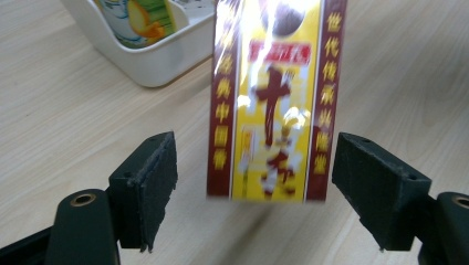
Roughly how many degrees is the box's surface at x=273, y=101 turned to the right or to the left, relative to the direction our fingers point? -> 2 degrees to the left
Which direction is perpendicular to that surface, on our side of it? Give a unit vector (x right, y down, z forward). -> [-0.03, 0.07, -1.00]
